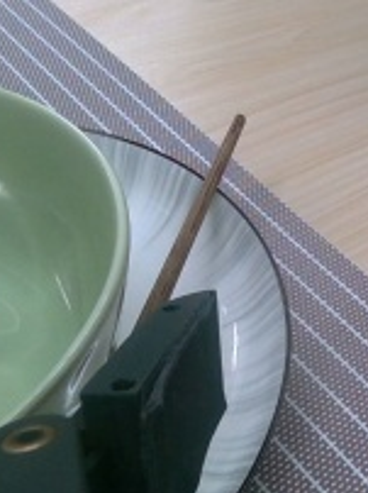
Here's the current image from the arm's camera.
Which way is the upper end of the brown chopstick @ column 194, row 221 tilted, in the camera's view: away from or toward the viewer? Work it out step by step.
Ends: upper column 242, row 115; lower column 146, row 326
Axis, lower to upper (right, down, forward): (0.31, -0.69, 0.65)
Result: away from the viewer
